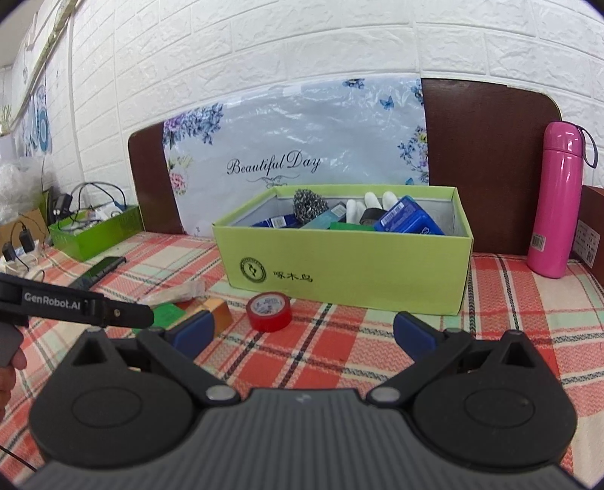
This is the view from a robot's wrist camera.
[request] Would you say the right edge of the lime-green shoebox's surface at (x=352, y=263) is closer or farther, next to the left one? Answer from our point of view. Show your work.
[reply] Normal (right, down, forward): [-0.39, 0.48, -0.79]
Result: closer
